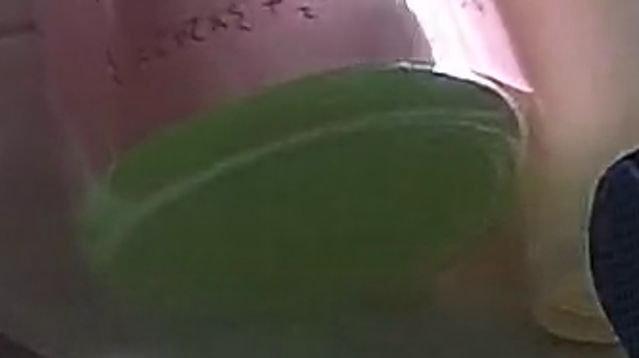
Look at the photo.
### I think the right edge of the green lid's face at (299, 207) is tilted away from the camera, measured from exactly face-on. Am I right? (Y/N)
Y

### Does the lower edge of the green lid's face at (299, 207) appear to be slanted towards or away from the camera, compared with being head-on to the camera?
Away.

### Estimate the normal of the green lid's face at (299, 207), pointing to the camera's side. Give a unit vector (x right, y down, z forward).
(0.25, 0.84, -0.49)

